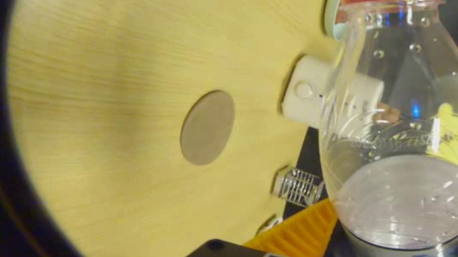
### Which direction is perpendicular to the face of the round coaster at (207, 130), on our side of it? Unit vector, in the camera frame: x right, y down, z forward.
(0.78, 0.29, -0.54)

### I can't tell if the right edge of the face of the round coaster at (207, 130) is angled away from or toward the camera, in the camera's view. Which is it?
away from the camera

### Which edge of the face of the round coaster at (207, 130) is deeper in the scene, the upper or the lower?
the lower edge

